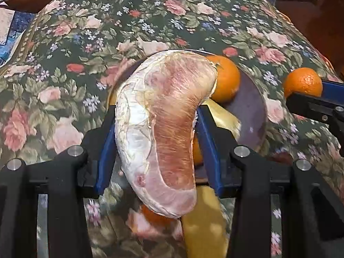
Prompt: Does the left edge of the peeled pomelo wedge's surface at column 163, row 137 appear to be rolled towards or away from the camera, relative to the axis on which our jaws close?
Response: Towards the camera.

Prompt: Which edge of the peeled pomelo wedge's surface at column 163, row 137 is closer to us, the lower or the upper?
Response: The lower edge.

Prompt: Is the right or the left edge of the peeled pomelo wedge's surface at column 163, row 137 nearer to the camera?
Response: The left edge.

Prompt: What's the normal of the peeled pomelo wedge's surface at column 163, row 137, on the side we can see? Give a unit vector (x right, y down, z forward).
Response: [0.48, -0.32, -0.82]

